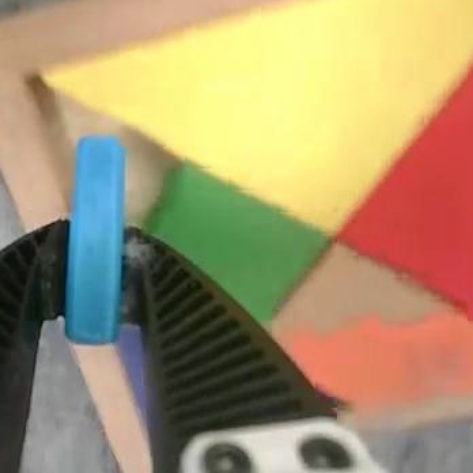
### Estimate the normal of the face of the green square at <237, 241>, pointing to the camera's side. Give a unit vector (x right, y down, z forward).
(0.16, 0.55, -0.82)

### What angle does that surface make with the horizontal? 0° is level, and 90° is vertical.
2°

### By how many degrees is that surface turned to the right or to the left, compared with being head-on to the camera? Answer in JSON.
{"direction": "right", "degrees": 11}

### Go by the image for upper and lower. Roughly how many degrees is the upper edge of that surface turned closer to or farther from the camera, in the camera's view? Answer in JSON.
{"direction": "closer", "degrees": 34}

